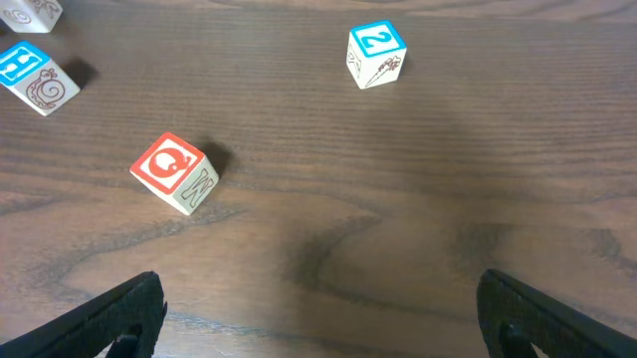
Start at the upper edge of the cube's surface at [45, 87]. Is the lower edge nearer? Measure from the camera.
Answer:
No.
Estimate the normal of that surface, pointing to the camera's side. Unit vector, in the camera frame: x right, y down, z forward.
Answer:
x=0.82, y=0.51, z=-0.24
